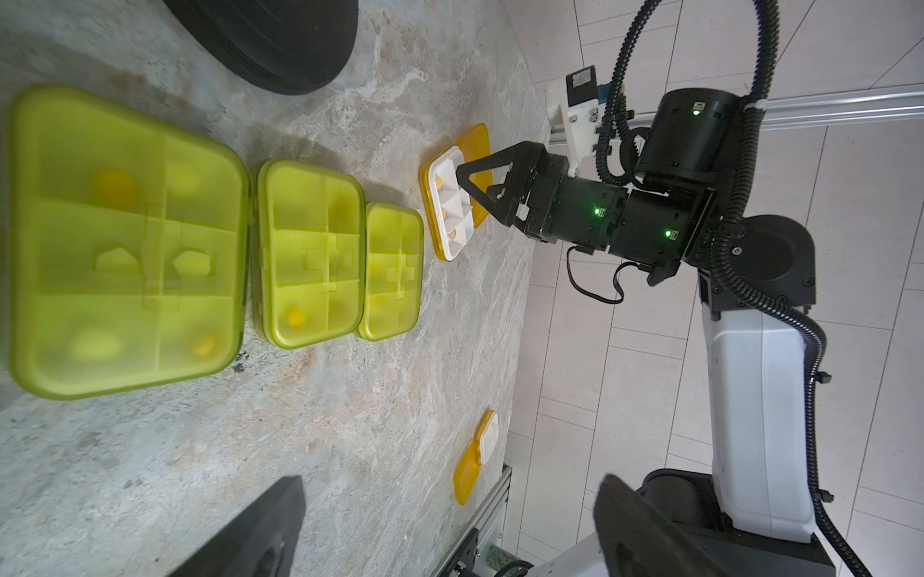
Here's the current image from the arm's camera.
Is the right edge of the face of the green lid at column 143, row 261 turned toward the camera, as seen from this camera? no
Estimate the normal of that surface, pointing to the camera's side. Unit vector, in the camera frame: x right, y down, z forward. (0.89, 0.13, -0.44)
